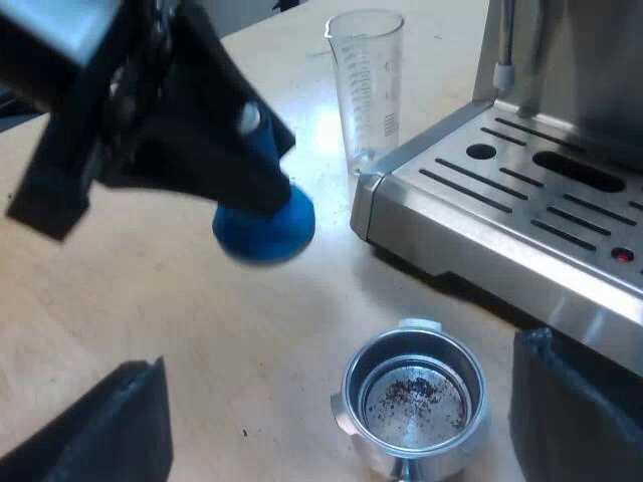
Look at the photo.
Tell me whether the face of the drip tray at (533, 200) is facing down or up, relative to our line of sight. up
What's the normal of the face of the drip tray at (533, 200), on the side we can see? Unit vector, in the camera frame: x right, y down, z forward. x=-0.10, y=-0.76, z=-0.64
